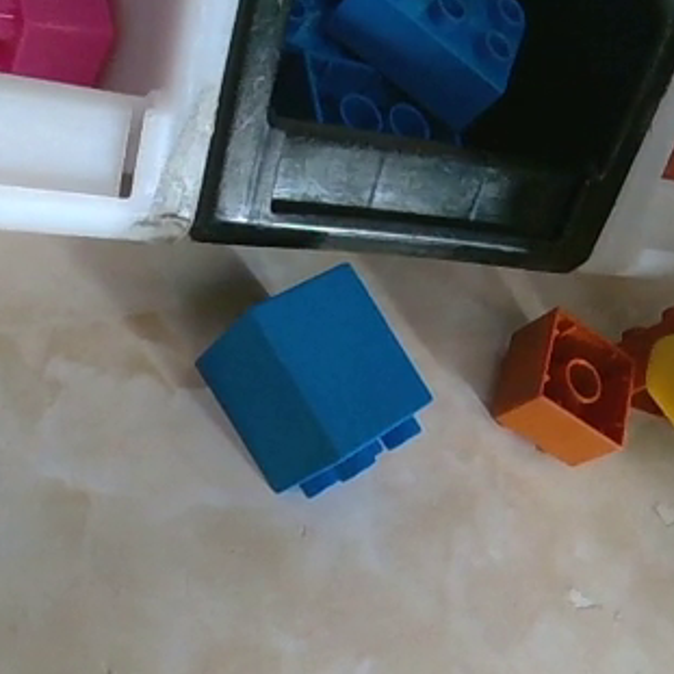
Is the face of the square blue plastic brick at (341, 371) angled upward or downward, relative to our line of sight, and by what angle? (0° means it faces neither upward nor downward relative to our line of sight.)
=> 25° up
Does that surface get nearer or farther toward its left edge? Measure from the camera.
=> Nearer
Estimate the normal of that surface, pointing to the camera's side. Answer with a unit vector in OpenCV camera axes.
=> x=0.48, y=-0.40, z=-0.78
